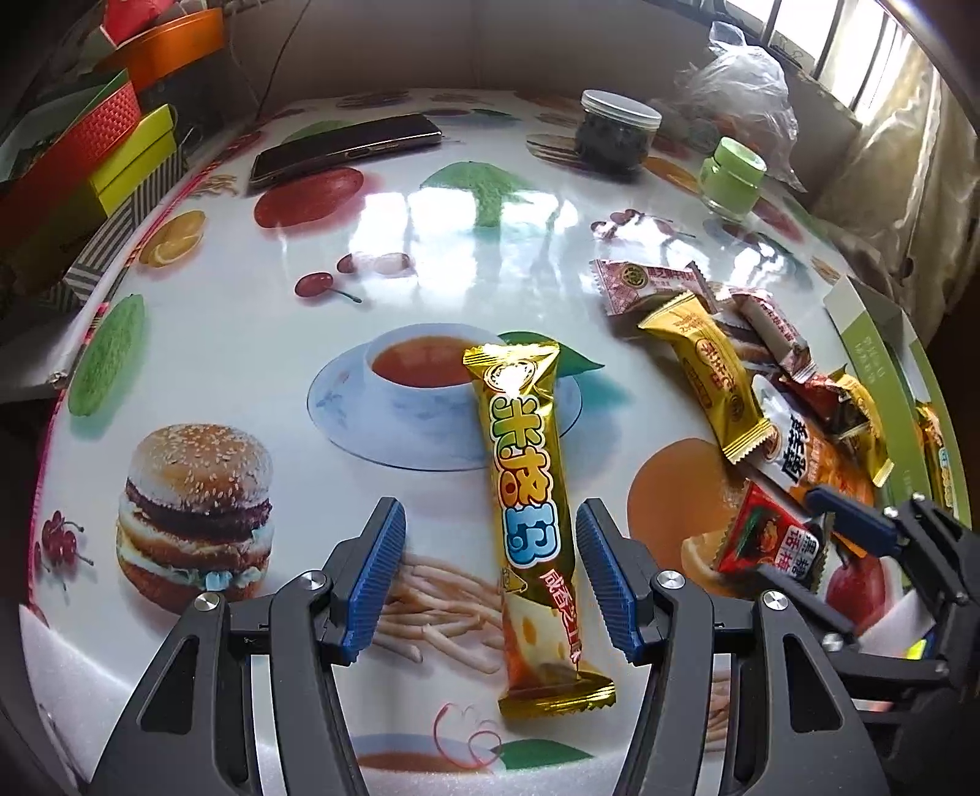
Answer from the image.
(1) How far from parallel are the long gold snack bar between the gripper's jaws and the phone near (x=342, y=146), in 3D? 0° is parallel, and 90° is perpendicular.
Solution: 71 degrees
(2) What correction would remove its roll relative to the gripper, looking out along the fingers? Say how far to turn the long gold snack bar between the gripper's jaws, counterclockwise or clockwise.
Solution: turn it clockwise by 6 degrees
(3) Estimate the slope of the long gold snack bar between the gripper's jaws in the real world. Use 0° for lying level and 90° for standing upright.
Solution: 6 degrees
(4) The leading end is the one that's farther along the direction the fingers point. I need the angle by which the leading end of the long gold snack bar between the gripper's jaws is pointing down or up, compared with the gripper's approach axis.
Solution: up by 54 degrees
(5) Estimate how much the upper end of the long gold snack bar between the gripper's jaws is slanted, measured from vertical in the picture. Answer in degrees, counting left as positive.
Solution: 6
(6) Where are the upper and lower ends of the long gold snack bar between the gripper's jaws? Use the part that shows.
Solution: (x=511, y=341) and (x=548, y=715)
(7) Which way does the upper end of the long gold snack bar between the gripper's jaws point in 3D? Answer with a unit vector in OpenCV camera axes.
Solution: x=-0.08, y=-0.92, z=0.39
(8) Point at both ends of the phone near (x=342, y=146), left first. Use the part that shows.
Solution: (x=247, y=178) and (x=441, y=127)
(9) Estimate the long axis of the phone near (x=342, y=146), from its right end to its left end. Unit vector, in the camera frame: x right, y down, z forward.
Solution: x=-0.91, y=0.33, z=-0.26
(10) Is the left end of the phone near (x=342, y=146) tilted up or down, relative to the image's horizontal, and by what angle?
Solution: down by 15 degrees
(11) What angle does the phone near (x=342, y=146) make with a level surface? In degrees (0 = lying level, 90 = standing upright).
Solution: 1 degree
